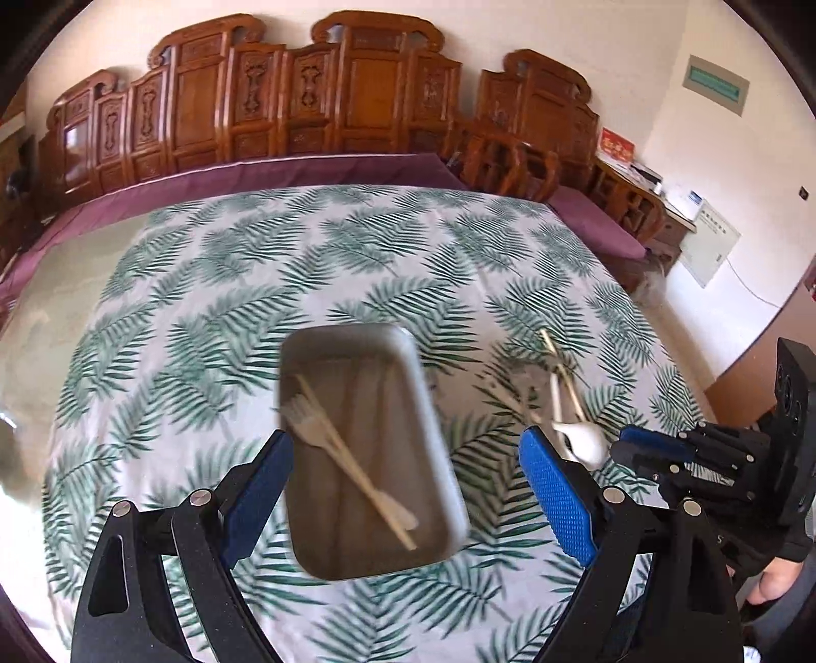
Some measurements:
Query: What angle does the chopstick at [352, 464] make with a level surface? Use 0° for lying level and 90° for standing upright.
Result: 2 degrees
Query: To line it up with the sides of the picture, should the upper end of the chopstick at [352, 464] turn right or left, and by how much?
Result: turn it 33 degrees right
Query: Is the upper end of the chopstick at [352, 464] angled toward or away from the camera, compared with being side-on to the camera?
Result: away
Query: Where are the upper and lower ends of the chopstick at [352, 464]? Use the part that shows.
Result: [298, 372] and [413, 550]
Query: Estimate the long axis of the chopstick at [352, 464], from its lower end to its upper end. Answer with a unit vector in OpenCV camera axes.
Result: x=-0.57, y=-0.70, z=0.43
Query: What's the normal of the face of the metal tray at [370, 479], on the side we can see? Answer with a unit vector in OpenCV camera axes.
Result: x=0.19, y=-0.64, z=-0.74
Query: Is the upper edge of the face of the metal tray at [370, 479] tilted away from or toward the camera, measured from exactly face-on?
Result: away
